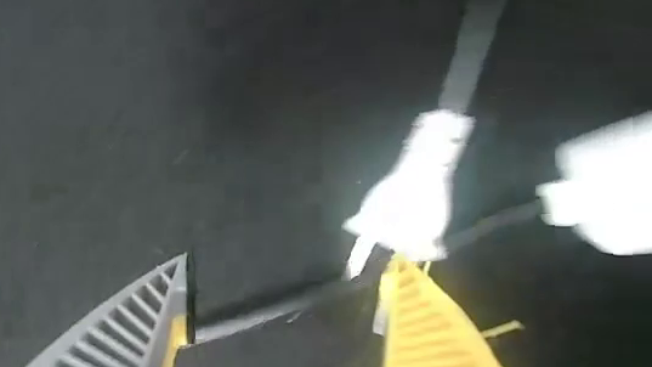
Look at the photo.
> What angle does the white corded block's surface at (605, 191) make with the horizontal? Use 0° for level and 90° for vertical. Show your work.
Normal (right, down, forward): (0.03, 0.18, -0.98)
Up: (0.05, 0.18, -0.98)
Result: 1°
